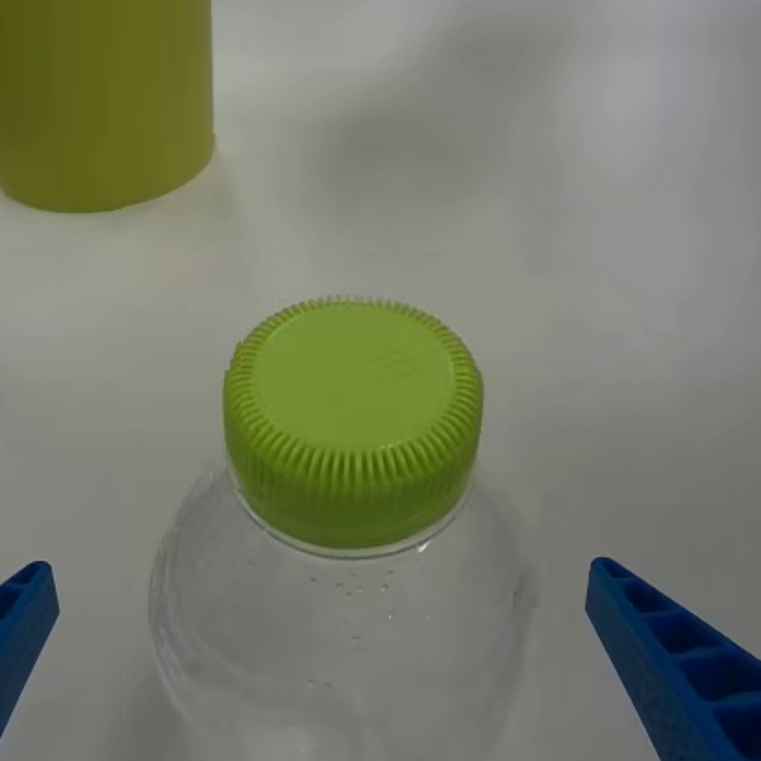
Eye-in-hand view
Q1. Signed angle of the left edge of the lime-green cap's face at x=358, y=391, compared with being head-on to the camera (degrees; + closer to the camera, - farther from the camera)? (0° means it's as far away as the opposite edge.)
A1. 2

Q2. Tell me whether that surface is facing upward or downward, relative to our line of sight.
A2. up

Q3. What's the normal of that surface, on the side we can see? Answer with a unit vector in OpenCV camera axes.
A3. x=0.04, y=-0.67, z=-0.74

